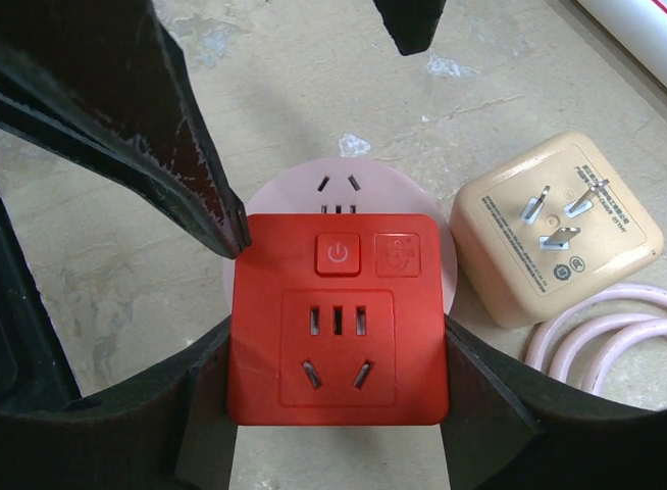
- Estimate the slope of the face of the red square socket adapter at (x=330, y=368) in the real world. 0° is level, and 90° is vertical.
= 6°.
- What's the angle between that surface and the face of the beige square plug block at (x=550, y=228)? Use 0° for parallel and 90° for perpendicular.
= 8°.
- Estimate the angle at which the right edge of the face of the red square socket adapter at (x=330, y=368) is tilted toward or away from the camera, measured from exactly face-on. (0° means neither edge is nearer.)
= 1° toward.
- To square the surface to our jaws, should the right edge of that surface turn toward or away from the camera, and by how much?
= 0°.
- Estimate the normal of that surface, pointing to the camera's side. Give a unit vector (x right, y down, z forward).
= [-0.02, -0.26, -0.97]
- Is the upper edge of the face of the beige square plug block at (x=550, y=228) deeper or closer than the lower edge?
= Deeper.
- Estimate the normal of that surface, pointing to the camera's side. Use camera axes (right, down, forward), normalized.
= [-0.15, -0.32, -0.93]
